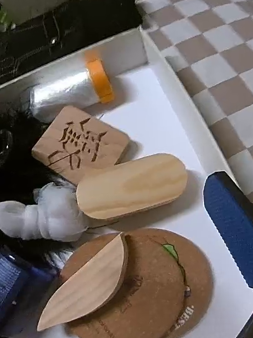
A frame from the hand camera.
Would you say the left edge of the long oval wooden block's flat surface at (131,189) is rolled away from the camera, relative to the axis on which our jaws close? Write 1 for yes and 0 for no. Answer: 1
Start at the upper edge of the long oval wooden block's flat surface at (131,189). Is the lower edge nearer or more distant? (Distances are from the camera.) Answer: nearer
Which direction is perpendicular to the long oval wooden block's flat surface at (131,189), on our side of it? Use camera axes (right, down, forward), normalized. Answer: x=-0.01, y=-0.28, z=-0.96
